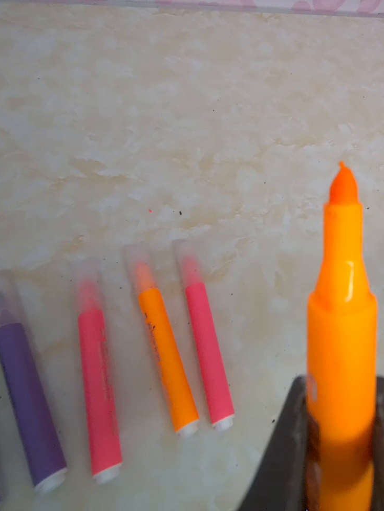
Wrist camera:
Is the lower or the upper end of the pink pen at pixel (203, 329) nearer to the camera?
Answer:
lower
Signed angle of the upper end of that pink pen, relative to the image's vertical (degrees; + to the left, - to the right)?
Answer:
13
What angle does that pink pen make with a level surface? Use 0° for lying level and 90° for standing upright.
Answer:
2 degrees
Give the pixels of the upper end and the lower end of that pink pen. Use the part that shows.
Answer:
(182, 239) and (226, 429)
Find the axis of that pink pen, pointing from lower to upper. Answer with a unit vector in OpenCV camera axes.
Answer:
(-0.23, -0.87, 0.44)
